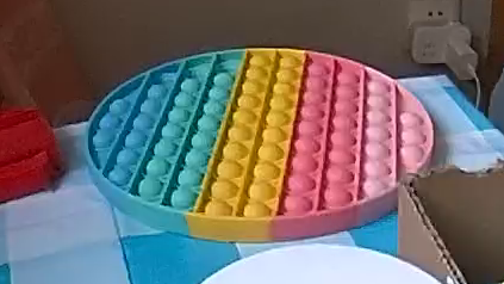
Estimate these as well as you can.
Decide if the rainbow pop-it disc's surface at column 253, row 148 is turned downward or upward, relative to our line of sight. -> up
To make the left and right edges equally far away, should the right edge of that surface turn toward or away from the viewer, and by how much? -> turn it 3 degrees away from the viewer
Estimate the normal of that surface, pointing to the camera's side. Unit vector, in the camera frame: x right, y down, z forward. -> [-0.03, -0.86, -0.51]
